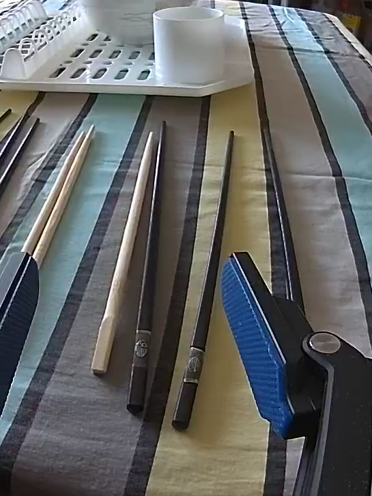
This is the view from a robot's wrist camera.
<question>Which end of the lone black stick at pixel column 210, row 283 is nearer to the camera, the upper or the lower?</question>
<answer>Lower</answer>
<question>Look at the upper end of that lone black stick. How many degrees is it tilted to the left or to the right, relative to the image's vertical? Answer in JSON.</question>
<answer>{"direction": "right", "degrees": 10}</answer>
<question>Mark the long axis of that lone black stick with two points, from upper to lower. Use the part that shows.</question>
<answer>column 232, row 132 and column 179, row 430</answer>
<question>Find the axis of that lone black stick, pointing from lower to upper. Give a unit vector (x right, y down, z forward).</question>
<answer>[0.16, -0.68, 0.71]</answer>
